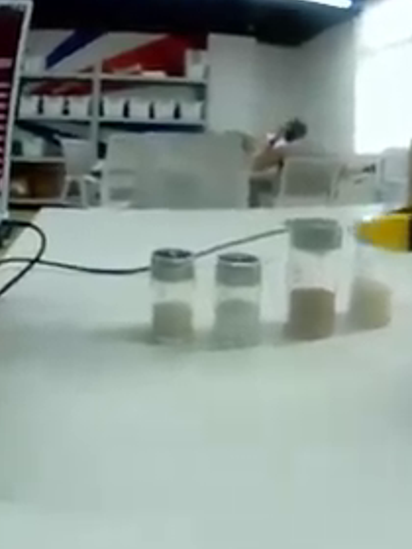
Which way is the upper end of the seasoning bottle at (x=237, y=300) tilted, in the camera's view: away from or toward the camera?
Toward the camera
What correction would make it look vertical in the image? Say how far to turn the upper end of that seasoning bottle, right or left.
Turn it 2 degrees left
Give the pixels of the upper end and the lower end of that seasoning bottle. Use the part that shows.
(x=239, y=253) and (x=236, y=346)
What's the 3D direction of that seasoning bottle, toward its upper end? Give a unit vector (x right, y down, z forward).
x=0.01, y=-0.96, z=-0.27
